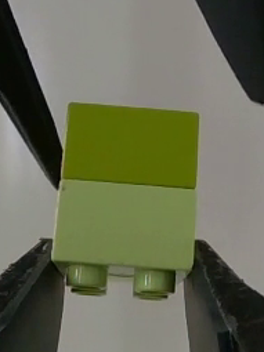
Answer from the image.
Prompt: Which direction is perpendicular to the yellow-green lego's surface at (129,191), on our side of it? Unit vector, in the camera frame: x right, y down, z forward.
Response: [0.05, -0.26, -0.96]

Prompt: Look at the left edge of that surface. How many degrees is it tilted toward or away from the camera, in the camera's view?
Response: 3° toward

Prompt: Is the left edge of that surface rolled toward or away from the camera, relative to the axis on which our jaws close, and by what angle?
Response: 4° toward

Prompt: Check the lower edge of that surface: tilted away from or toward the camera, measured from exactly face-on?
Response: toward

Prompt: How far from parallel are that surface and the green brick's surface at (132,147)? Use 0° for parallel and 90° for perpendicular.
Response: 2°

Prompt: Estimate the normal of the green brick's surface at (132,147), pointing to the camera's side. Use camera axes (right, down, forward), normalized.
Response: [0.05, -0.29, -0.96]

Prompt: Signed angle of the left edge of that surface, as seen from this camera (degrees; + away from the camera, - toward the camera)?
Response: -3

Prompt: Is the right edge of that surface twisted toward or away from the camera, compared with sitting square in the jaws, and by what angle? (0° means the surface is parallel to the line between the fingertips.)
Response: 4° away

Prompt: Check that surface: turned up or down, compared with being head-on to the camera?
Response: up

